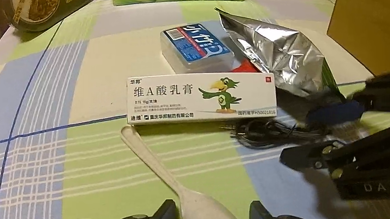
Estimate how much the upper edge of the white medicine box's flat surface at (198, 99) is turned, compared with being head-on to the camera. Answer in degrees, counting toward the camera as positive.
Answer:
-13
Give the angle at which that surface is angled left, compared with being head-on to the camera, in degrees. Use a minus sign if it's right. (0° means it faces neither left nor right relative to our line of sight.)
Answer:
-4
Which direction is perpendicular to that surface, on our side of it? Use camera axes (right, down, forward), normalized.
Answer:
(0.05, -0.18, -0.98)
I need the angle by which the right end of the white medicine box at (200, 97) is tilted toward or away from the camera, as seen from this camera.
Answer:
6 degrees away from the camera.
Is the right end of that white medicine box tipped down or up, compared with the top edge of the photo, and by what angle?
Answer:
4 degrees up.
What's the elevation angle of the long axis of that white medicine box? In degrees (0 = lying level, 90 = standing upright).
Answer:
0 degrees.
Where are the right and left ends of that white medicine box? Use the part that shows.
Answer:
(276, 94) and (125, 103)
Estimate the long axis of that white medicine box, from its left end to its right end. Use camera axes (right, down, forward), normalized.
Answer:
(1.00, -0.07, 0.07)
